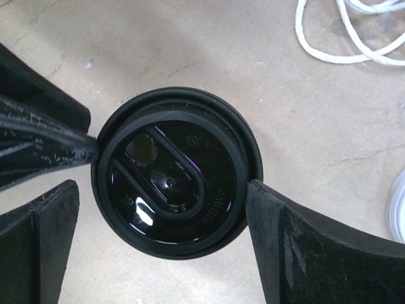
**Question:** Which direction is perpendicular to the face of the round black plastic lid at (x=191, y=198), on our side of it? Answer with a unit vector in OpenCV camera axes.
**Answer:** [0.00, 0.22, -0.98]

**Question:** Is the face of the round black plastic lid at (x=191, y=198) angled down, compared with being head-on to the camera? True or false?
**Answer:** True

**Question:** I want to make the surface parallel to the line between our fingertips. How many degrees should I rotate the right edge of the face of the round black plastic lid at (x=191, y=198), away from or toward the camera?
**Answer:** Turn it away from the camera by 7 deg

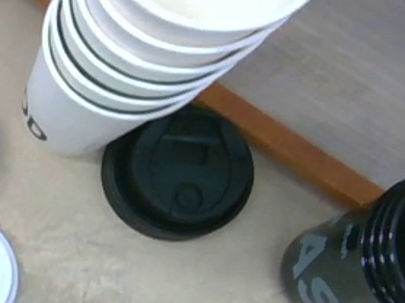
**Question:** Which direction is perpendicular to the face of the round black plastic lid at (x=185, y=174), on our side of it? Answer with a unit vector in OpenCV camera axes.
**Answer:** [0.44, -0.23, -0.87]

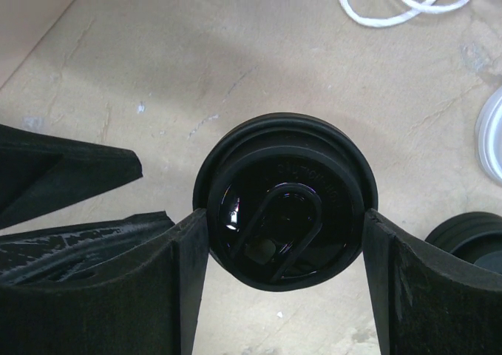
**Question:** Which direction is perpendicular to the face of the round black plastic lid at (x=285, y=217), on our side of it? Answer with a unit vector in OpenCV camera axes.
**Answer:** [-0.11, 0.28, -0.95]

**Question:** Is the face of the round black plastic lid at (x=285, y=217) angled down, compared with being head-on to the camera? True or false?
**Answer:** True

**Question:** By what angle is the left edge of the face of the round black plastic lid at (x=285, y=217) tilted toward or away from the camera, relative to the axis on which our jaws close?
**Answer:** Toward the camera by 1 deg

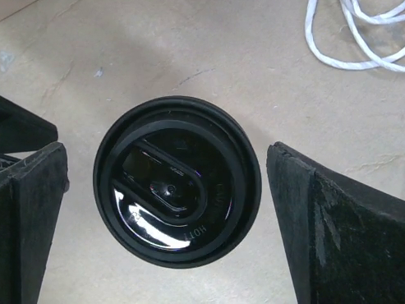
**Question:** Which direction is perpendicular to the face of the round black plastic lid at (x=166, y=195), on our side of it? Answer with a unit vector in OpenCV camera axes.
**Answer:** [-0.03, 0.15, -0.99]

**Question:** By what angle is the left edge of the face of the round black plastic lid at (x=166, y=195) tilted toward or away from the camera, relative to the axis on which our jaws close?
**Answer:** Away from the camera by 7 deg

